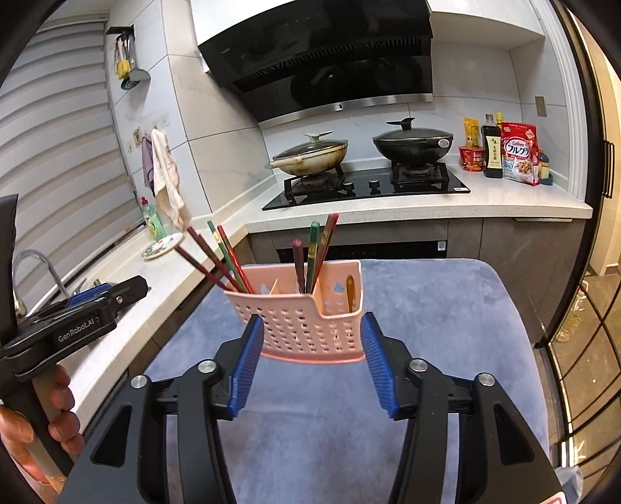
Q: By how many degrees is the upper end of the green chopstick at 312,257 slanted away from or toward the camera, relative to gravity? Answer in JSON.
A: {"direction": "toward", "degrees": 19}
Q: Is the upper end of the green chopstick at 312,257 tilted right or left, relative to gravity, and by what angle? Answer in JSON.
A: {"direction": "right", "degrees": 14}
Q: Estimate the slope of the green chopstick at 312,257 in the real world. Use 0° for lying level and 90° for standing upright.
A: 67 deg
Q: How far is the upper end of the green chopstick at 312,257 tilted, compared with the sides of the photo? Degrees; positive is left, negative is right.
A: -6
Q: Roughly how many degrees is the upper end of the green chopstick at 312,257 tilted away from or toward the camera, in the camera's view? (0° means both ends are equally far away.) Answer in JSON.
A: {"direction": "toward", "degrees": 48}
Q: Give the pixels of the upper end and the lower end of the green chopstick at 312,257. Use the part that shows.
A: 315,221 and 308,293
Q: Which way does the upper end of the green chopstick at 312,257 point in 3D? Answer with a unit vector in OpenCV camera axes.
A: (0.06, -0.70, -0.71)
